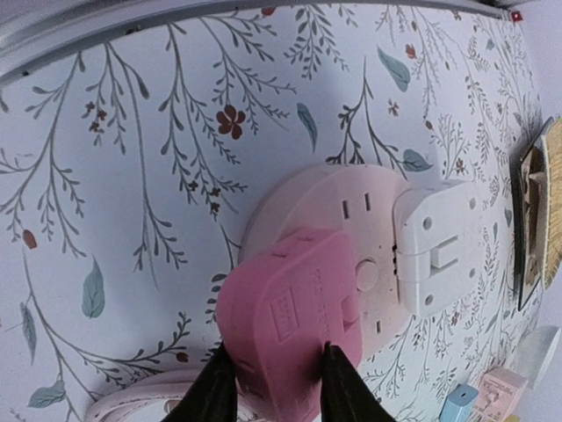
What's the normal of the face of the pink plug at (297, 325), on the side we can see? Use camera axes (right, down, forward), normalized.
[0.69, -0.02, -0.72]
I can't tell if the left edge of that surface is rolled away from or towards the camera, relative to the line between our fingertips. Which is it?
Towards.
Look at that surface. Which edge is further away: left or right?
Right.
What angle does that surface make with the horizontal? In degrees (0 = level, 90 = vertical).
19 degrees.
